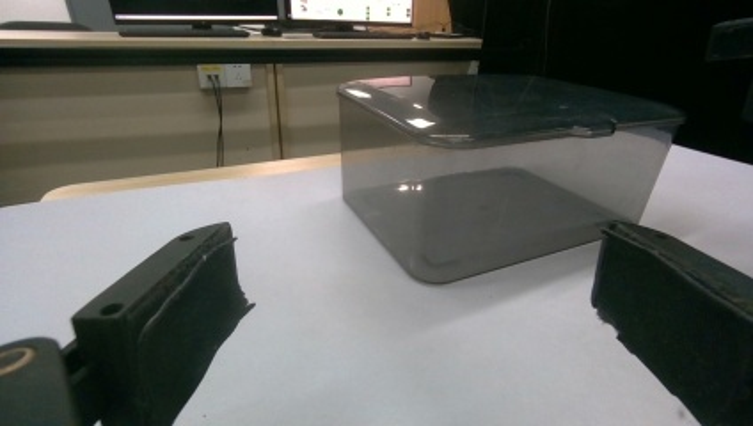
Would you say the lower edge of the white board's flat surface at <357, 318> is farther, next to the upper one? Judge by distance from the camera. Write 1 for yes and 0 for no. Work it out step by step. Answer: Normal (right, down, forward): [0.03, -0.88, -0.47]
Result: 0
